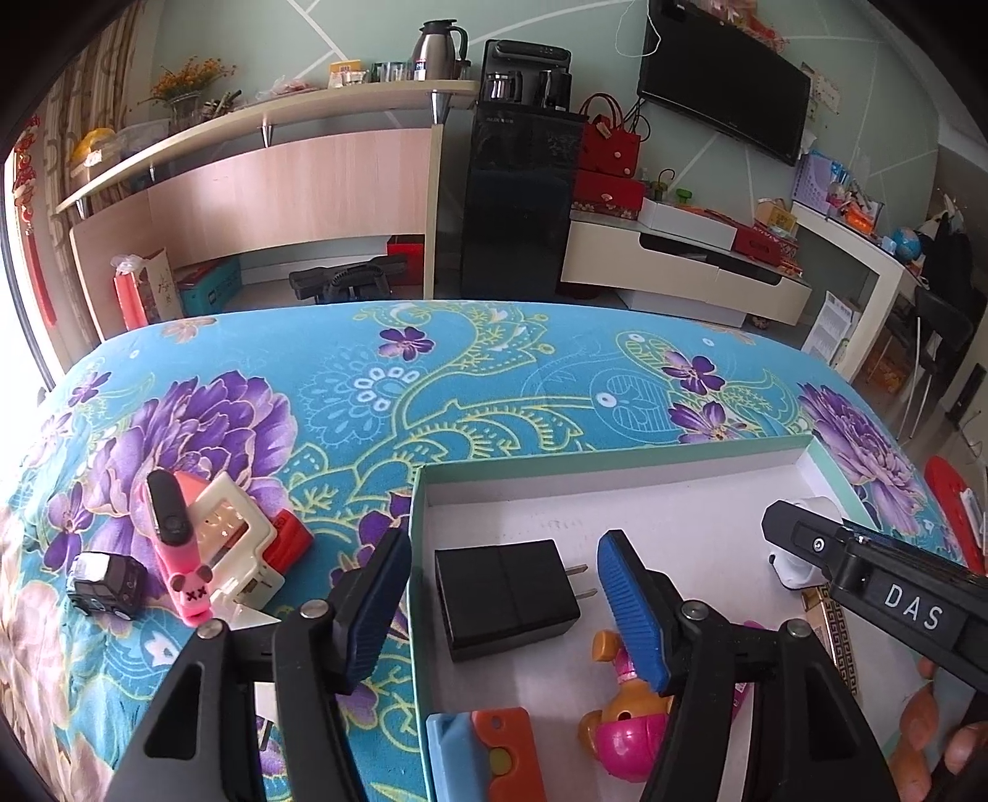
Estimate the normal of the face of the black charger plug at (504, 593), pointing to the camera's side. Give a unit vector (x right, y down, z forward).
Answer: (0.16, -0.76, -0.63)
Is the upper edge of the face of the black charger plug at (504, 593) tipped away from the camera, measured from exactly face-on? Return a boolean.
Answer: True
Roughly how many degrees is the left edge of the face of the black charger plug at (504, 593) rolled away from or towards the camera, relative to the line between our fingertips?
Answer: Towards by 9 degrees
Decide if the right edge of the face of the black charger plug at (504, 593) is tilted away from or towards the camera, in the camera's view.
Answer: Away
